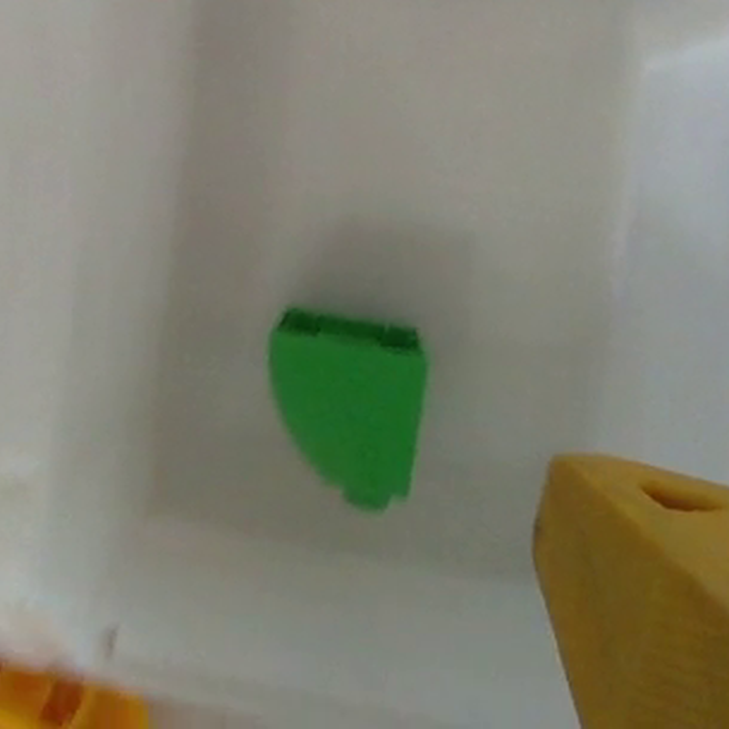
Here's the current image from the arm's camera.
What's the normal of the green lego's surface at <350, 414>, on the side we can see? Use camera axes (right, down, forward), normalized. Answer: [-0.04, 0.20, -0.98]
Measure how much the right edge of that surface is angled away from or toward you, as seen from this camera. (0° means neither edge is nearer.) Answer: Toward me by 3 degrees
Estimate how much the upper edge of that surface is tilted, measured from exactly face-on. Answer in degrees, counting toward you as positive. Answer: 14
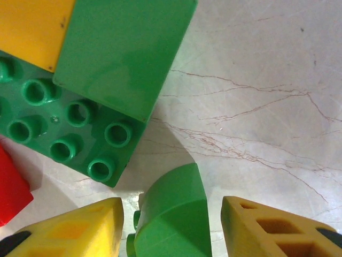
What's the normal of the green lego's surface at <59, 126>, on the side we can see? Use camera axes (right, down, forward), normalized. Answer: [-0.02, 0.25, -0.97]
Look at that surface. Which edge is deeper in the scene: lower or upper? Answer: The lower edge
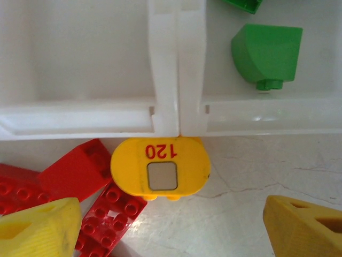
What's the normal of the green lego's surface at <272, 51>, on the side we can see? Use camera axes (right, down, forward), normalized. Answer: [-0.11, 0.15, -0.98]
